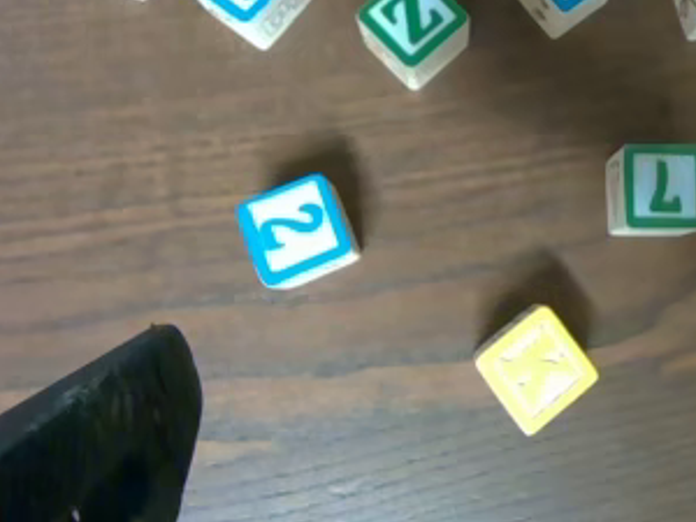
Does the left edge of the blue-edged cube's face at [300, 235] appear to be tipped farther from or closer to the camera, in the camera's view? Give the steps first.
Normal (right, down, forward): x=-0.13, y=-0.05, z=-0.99
Result: Farther.
